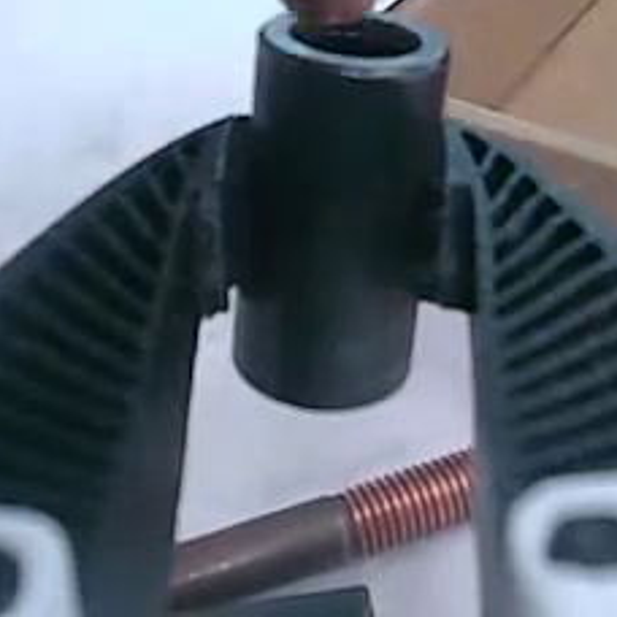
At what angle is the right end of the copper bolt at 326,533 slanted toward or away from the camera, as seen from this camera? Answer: away by 7 degrees
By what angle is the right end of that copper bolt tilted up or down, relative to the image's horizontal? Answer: up by 17 degrees
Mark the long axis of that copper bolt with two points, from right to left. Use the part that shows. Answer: 480,487 and 166,582
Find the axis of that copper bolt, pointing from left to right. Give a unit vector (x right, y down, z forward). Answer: (0.96, -0.22, 0.15)
